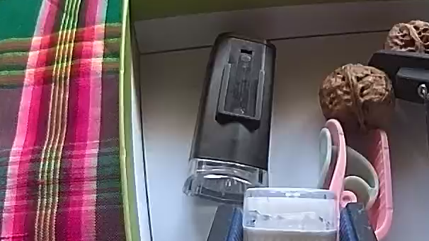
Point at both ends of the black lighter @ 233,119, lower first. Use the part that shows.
222,203 and 245,36
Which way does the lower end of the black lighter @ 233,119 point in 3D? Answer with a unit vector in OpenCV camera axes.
[-0.14, 0.81, -0.57]
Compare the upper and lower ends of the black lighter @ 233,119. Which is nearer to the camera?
the lower end
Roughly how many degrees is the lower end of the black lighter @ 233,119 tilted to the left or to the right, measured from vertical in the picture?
to the left by 8°
